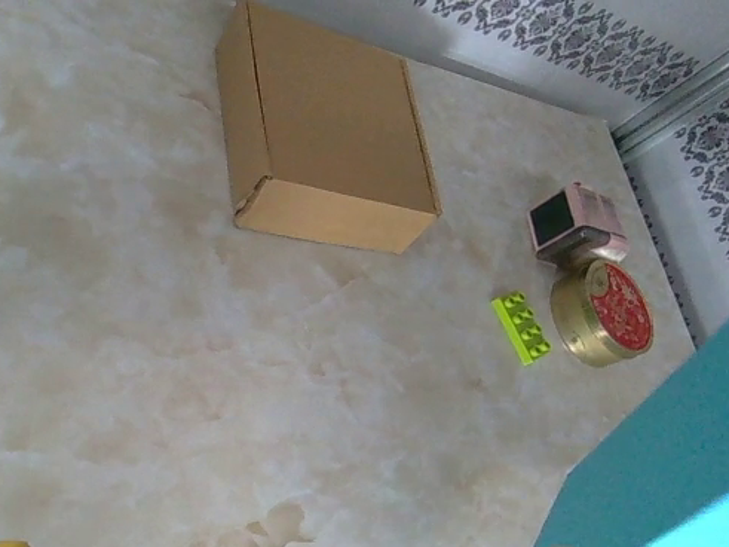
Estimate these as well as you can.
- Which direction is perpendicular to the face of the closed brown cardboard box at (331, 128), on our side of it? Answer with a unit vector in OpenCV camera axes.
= [0.58, -0.43, -0.69]
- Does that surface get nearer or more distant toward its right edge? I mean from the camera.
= More distant
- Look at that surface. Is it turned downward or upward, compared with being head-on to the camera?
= Up
